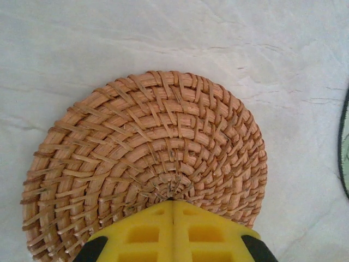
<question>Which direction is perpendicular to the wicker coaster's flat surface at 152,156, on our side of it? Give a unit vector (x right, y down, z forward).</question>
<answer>(0.33, 0.21, -0.92)</answer>
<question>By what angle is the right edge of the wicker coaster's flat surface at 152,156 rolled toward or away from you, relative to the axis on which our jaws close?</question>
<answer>18 deg away</answer>
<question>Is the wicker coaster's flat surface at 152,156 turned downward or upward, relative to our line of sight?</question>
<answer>down</answer>
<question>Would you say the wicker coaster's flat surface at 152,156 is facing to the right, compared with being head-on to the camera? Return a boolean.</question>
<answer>true</answer>
